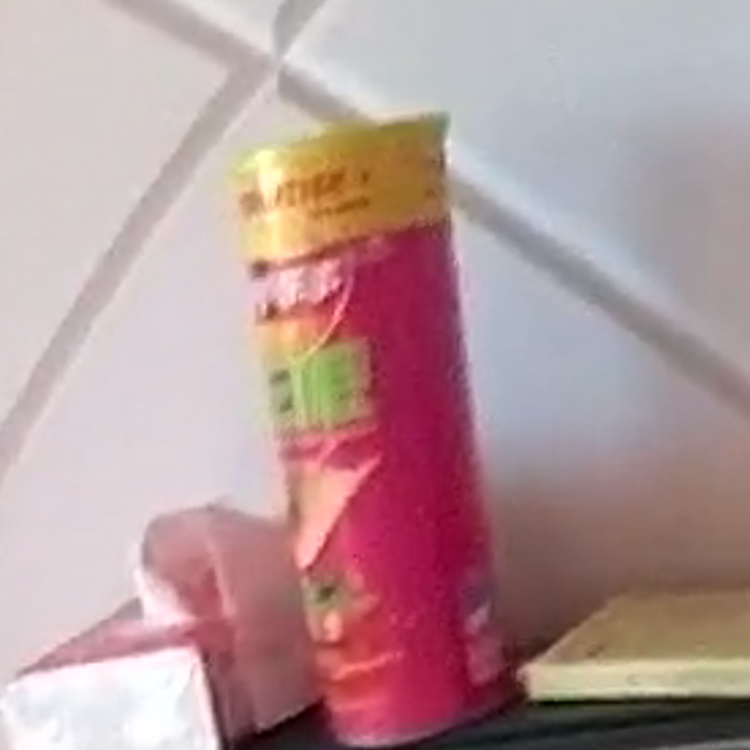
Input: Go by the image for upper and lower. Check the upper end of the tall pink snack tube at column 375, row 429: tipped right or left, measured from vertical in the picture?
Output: left
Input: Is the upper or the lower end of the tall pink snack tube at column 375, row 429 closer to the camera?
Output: upper
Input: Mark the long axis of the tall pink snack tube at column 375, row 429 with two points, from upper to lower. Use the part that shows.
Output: column 335, row 125 and column 428, row 736
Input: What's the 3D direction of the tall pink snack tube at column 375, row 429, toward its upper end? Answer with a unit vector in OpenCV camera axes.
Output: (-0.18, -0.98, -0.10)
